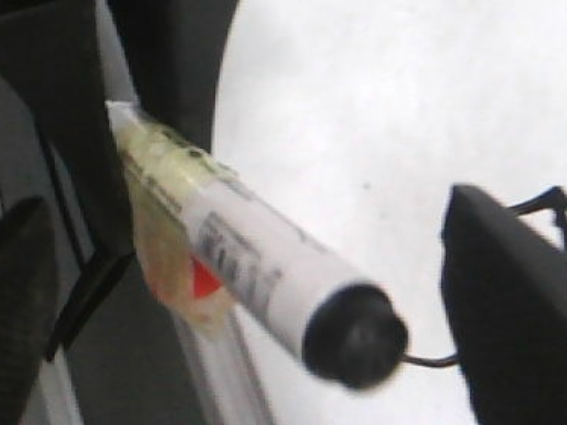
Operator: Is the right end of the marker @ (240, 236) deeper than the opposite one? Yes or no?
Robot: no
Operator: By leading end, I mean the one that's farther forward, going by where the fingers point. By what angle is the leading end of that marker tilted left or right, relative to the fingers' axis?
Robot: left by 28 degrees
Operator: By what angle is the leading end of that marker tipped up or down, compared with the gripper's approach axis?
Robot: down by 6 degrees
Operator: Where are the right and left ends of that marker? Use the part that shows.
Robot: (389, 376) and (103, 108)
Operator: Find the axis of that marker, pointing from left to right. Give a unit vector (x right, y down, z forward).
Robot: x=0.51, y=0.39, z=-0.77
